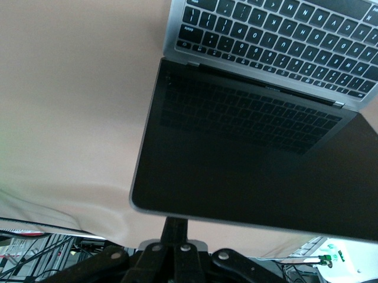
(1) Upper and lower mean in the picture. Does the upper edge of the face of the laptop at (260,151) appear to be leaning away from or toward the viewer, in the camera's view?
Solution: Away
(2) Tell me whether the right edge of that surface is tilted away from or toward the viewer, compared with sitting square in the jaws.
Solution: Away
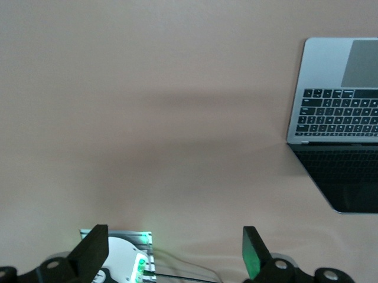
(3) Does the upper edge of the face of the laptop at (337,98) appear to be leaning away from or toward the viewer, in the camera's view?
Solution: Toward
